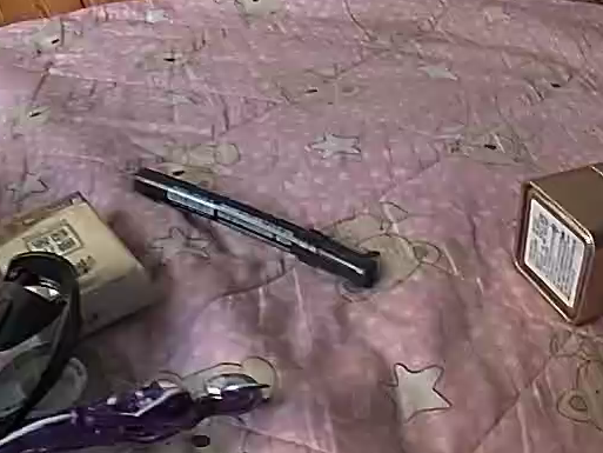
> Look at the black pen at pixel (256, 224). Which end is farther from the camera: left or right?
The left end.
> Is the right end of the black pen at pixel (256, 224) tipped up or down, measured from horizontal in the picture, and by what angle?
Down by 23 degrees.
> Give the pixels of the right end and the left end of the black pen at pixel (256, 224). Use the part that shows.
(376, 278) and (133, 177)
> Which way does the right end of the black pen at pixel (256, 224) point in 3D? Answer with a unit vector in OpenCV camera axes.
(0.83, 0.33, -0.44)
